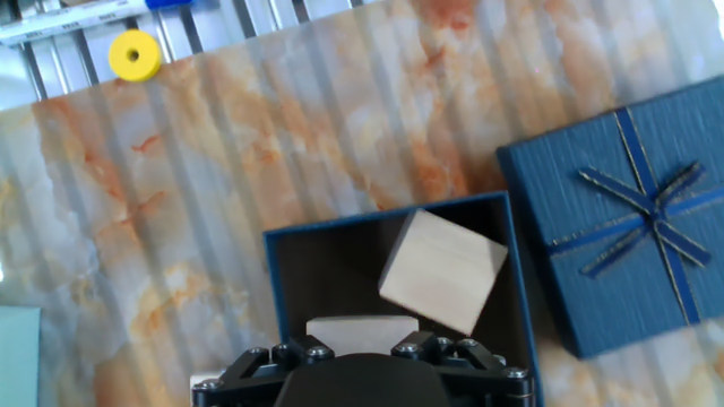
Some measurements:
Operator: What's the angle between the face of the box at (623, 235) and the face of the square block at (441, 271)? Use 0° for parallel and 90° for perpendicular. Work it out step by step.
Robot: Normal (right, down, forward): (-0.05, 0.02, -1.00)
Other normal: (-0.05, -0.01, -1.00)
Result: 2°
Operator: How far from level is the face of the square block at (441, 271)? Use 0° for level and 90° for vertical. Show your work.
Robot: Normal (right, down, forward): (-0.05, -0.01, -1.00)
Up: (-0.04, 0.01, -1.00)
Result: 1°
